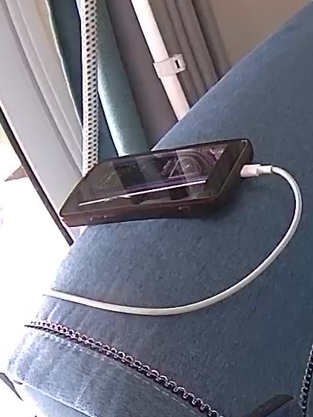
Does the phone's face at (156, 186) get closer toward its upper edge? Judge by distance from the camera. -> no
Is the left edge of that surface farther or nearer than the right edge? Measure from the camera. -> farther
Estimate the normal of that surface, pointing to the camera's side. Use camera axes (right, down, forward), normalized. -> [-0.41, -0.76, -0.51]
